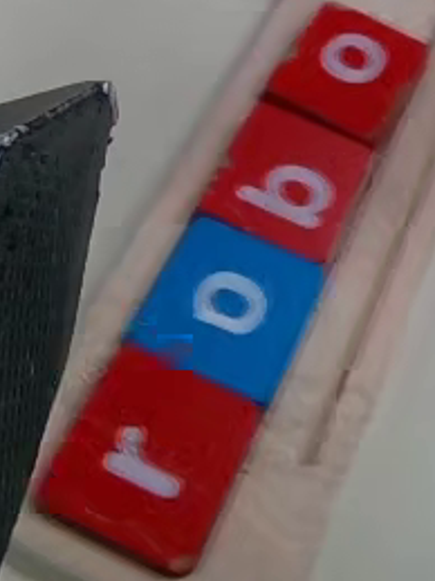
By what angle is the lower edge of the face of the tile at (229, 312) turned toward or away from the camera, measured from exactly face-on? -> 18 degrees toward
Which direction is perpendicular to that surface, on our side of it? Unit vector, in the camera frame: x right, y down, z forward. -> [0.06, -0.32, -0.94]
